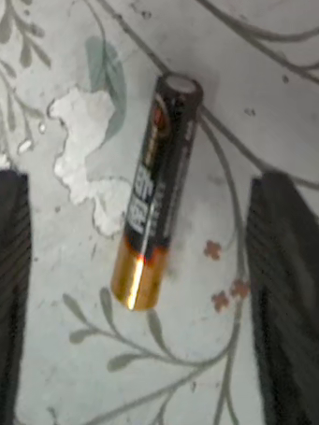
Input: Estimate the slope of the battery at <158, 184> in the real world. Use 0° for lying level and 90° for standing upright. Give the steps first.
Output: Ends: lower <127, 307>; upper <185, 76>
Axis, upper to lower (right, down, forward): x=-0.25, y=0.81, z=0.52
Up: x=-0.04, y=0.50, z=-0.86
Result: 2 degrees
